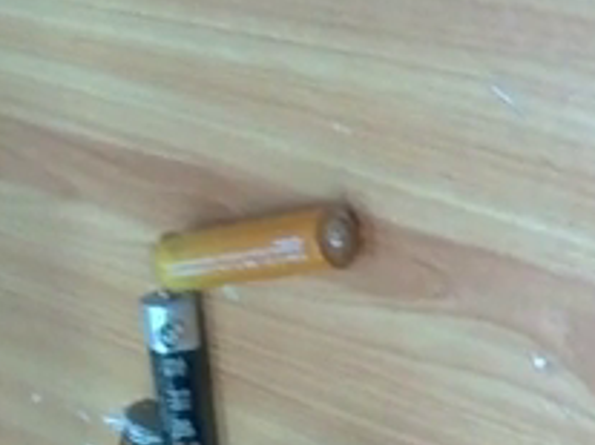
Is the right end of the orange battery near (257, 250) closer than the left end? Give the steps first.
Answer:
Ends: right (358, 229); left (153, 271)
Axis, left to right (right, down, forward): (0.69, -0.16, -0.70)
Result: Yes.
